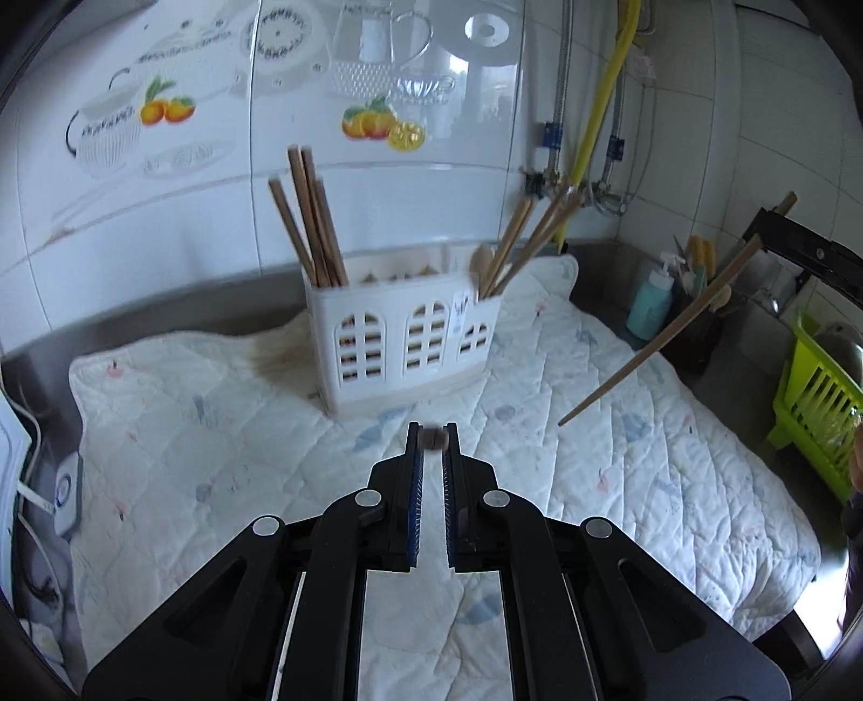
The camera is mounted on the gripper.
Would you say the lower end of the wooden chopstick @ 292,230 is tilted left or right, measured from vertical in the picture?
Right

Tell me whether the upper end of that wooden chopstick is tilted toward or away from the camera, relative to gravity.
Toward the camera

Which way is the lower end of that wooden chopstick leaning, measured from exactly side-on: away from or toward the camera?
Away from the camera

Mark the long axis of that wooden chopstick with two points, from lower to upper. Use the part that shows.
315,283 and 271,177

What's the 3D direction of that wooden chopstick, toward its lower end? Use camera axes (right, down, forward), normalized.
[0.05, 0.51, 0.86]

